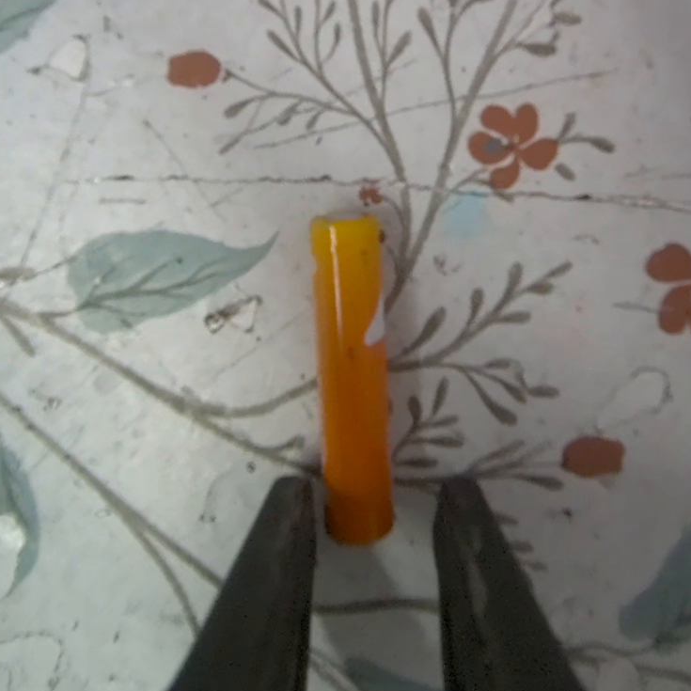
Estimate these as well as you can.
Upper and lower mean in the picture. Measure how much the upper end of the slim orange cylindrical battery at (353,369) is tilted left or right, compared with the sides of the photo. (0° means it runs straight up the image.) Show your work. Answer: Ends: upper (347,216); lower (361,544)
Result: 2 deg left
